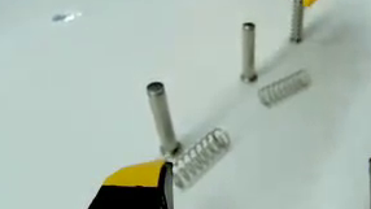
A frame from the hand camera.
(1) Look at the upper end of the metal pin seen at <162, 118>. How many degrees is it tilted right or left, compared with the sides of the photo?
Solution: Left by 14°.
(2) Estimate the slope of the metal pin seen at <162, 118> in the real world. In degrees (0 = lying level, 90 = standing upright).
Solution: 89°.
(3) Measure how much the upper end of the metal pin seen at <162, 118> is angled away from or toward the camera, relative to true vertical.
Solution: Toward by 1°.
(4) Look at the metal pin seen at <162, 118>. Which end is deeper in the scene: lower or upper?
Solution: Lower.
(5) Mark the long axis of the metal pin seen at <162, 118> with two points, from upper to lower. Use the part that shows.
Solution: <153, 82> and <172, 155>
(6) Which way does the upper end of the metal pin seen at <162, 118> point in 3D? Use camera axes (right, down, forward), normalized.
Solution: [-0.12, -0.76, -0.64]
